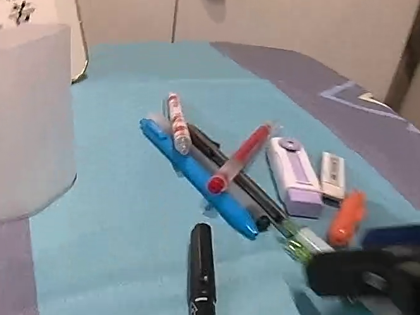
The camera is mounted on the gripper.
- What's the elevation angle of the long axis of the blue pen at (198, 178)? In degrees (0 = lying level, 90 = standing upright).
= 0°
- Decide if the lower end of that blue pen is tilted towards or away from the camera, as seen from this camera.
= towards
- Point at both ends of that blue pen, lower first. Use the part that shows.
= (255, 237) and (139, 121)
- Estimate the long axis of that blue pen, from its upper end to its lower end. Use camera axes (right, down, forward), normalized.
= (0.51, 0.48, -0.71)
